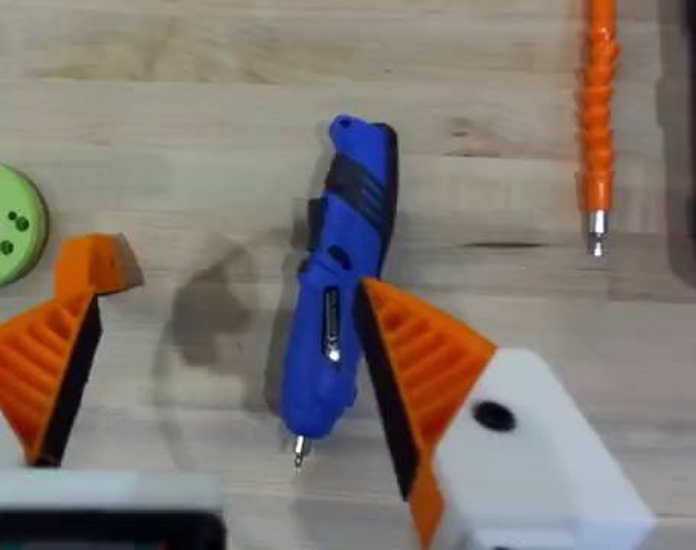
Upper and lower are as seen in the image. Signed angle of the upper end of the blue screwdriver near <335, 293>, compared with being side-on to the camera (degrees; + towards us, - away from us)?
-3
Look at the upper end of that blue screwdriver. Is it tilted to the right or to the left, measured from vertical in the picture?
right
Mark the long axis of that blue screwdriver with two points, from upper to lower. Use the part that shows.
<373, 119> and <297, 468>
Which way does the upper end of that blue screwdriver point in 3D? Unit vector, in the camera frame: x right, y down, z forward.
(0.21, -0.97, 0.08)
